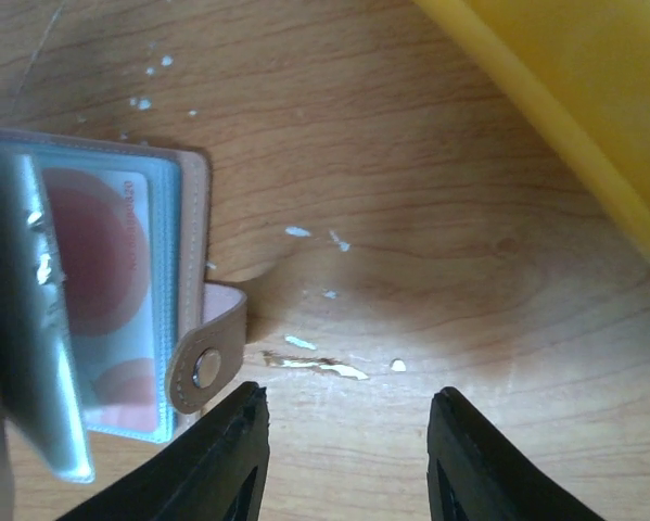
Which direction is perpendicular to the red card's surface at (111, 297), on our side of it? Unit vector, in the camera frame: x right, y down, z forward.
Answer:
(-0.29, 0.21, -0.93)
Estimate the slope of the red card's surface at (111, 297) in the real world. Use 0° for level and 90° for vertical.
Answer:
0 deg
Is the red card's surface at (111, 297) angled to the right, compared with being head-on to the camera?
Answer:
no
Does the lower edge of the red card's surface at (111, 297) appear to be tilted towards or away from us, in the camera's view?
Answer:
away
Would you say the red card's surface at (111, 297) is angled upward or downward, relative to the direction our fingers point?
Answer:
up
